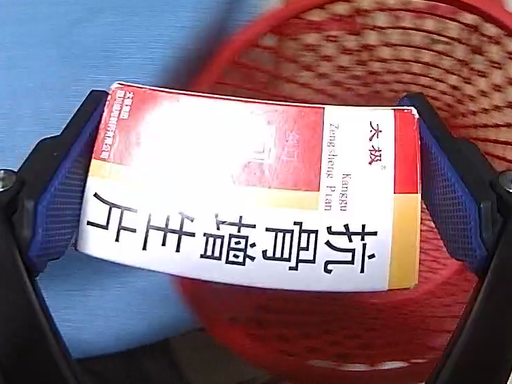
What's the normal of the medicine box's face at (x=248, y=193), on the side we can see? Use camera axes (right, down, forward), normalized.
x=-0.04, y=-0.19, z=-0.98

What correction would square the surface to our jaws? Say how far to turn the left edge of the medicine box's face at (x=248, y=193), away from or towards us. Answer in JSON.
{"turn": "towards", "degrees": 3}

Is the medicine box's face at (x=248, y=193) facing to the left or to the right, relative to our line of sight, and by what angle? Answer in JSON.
{"direction": "left", "degrees": 3}

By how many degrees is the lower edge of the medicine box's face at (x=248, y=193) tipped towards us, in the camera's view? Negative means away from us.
11

